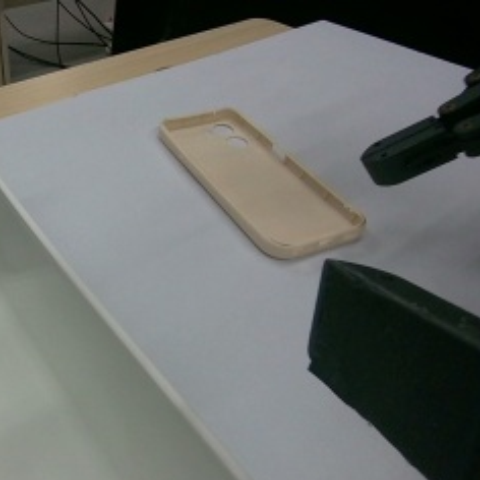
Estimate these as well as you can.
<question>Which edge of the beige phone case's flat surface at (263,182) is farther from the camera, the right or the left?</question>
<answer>Right.</answer>
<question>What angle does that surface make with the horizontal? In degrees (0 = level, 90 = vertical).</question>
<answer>0°.</answer>
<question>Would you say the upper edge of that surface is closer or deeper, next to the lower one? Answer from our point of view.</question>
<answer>Deeper.</answer>
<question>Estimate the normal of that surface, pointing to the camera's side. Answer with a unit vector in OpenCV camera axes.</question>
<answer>[0.26, -0.70, -0.66]</answer>
